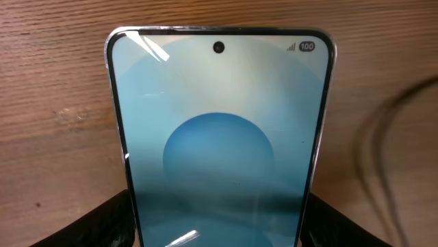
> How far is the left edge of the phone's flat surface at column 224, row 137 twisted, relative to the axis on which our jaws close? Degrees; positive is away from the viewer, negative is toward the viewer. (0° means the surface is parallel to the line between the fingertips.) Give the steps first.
Normal (right, down, forward): x=0.00, y=0.35, z=-0.94
Line between the fingertips: x=1.00, y=0.01, z=0.00
Result: 0
